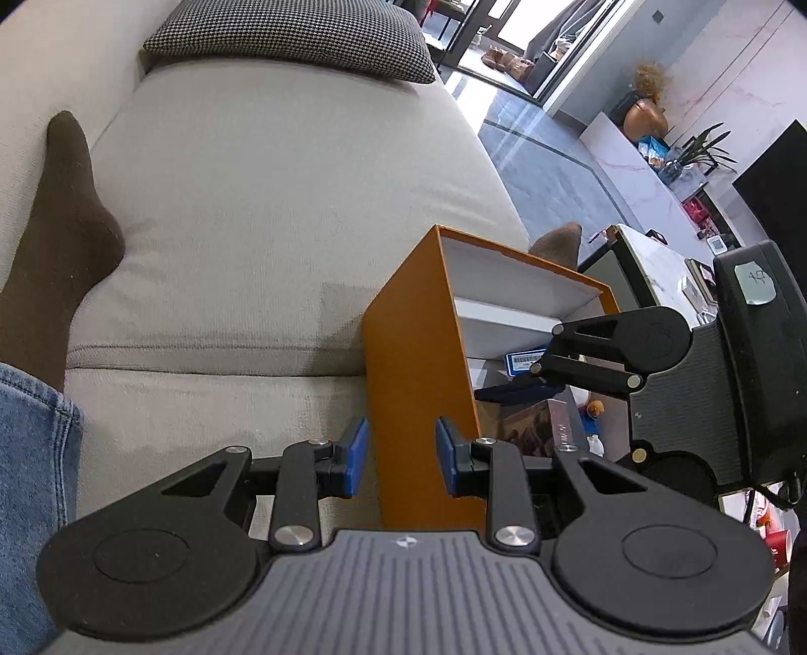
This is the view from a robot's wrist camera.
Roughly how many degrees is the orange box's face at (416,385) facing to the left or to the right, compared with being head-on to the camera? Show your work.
Normal (right, down, forward): (-0.89, -0.13, -0.44)
Result: left by 61°
